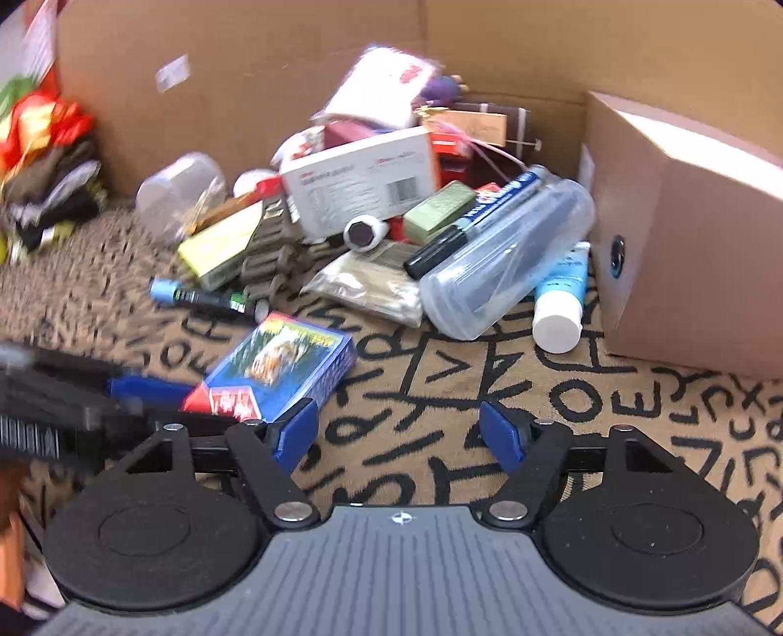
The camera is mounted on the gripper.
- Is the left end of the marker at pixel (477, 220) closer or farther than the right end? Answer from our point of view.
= Closer.
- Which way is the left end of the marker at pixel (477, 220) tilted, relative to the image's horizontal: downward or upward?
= Downward.
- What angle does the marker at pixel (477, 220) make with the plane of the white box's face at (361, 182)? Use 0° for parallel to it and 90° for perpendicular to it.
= 26°.
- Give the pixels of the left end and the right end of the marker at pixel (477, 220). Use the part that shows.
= (407, 273) and (547, 169)
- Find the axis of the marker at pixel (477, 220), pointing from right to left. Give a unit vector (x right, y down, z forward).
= (-0.75, 0.60, -0.28)
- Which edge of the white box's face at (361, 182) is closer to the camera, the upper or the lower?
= The upper edge.
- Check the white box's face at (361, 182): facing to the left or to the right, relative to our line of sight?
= To the right.
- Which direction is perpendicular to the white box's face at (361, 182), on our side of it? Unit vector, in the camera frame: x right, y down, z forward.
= (0.21, 0.68, -0.70)
